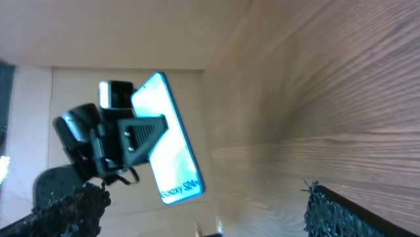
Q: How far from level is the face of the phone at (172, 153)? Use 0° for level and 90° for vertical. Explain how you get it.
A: Normal (right, down, forward): (-0.59, 0.05, -0.81)
Up: (-0.95, 0.08, -0.31)
Result: 36°
